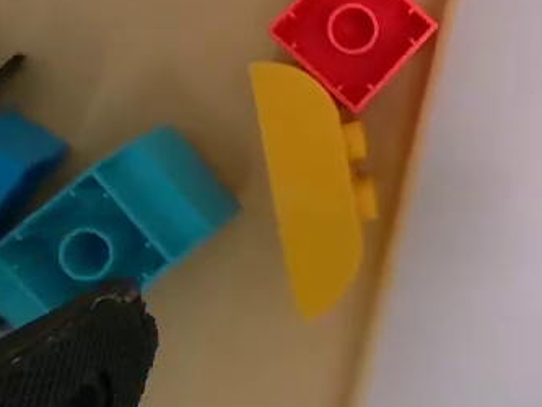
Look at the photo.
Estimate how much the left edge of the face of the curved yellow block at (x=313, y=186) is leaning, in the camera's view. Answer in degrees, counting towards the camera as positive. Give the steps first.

Normal (right, down, forward): [-0.13, 0.15, -0.98]
Result: -4

